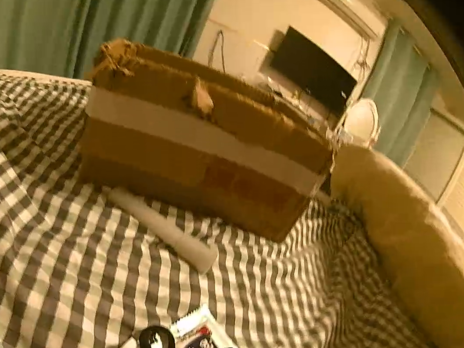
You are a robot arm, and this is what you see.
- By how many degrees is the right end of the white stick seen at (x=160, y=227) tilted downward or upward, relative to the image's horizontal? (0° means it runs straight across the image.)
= 38° down
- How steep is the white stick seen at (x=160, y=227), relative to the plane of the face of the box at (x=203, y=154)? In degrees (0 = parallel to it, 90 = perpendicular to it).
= 37°
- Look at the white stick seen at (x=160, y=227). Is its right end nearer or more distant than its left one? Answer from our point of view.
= nearer
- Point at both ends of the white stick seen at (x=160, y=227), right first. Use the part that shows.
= (x=211, y=267) and (x=109, y=188)
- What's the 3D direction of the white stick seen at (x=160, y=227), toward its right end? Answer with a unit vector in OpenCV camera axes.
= x=0.82, y=0.54, z=-0.19
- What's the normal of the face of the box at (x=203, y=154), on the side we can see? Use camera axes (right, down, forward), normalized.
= x=0.18, y=0.56, z=-0.81
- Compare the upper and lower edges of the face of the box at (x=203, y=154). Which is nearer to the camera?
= upper
